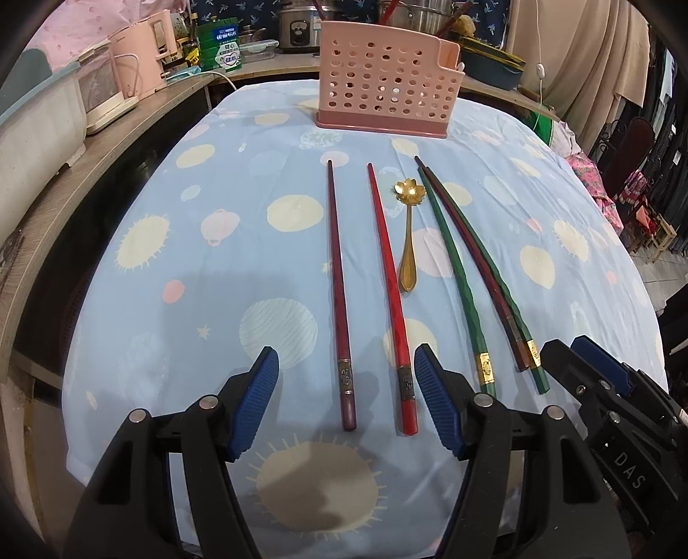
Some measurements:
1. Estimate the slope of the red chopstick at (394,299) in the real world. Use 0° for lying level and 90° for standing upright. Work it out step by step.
Ends: lower (411,435); upper (368,163)
Axis, upper to lower (right, down, forward): [0.04, 0.84, -0.55]
Up: [0.05, -0.54, -0.84]
Result: 1 degree.
